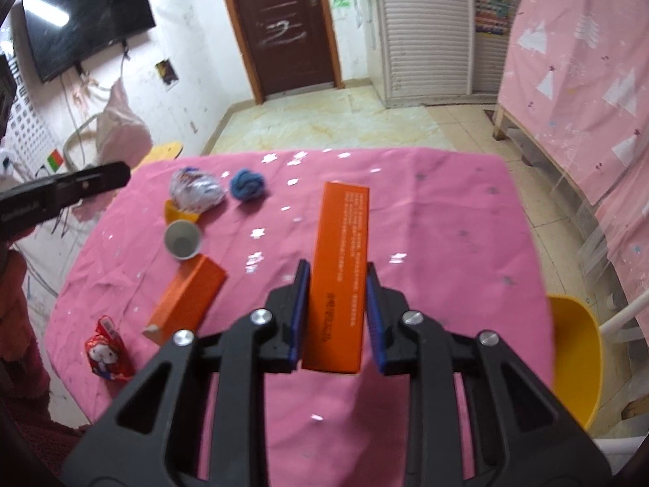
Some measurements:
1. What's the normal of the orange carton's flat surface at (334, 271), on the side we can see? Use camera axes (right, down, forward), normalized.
[0.04, -0.41, -0.91]
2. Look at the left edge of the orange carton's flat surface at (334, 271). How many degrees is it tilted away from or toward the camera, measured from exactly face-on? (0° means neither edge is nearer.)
toward the camera by 5 degrees
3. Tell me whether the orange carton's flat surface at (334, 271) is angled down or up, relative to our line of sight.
up
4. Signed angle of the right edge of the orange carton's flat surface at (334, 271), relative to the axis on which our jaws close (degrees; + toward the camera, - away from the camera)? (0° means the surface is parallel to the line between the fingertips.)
-4
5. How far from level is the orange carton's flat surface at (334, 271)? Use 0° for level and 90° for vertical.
16 degrees
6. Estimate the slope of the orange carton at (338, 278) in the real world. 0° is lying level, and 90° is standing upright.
9 degrees
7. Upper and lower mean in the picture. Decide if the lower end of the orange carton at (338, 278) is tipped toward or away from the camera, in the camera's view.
toward the camera
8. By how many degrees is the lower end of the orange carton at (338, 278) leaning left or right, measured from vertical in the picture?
left by 4 degrees
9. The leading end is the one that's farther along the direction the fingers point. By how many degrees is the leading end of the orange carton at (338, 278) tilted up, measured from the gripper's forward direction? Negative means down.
43
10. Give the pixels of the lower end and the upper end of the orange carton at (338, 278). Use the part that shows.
(331, 372) and (344, 183)
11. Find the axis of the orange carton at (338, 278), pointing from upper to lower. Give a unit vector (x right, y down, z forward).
[-0.09, 0.90, -0.42]
